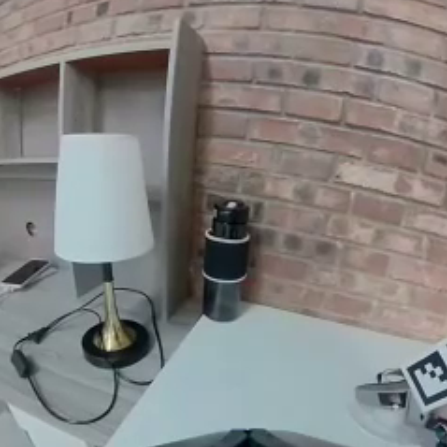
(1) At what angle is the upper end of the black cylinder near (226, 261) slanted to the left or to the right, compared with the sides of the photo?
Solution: 8° right
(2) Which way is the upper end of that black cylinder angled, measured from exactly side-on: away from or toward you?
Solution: Toward
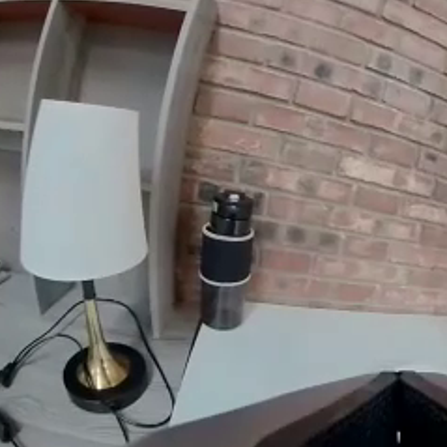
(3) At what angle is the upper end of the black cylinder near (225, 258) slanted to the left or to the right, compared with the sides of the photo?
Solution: 6° right
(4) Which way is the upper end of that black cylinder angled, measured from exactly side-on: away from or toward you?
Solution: Toward
